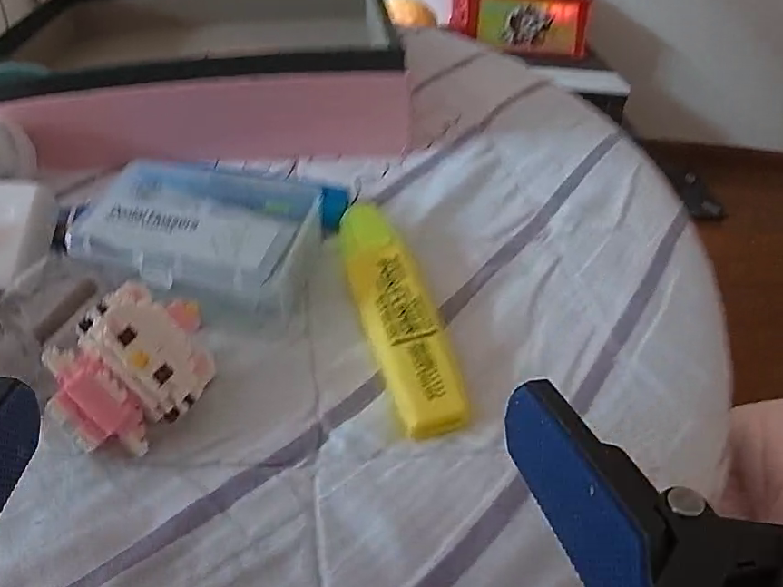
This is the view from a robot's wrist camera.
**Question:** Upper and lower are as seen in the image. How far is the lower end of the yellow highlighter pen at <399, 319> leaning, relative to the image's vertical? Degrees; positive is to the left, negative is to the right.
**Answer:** -20

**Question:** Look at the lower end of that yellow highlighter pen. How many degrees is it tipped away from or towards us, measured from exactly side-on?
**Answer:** 39° towards

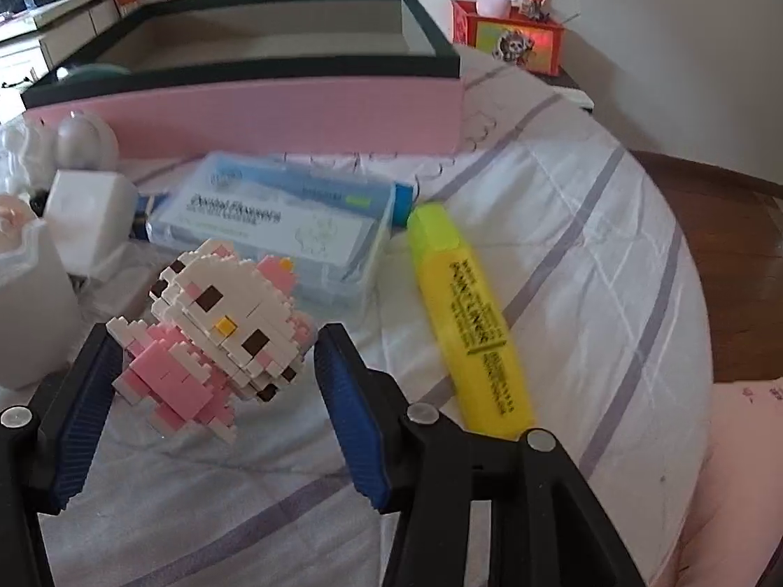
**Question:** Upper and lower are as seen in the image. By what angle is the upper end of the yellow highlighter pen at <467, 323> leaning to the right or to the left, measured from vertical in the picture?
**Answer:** 19° left

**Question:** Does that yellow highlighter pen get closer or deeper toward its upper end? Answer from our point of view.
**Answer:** deeper

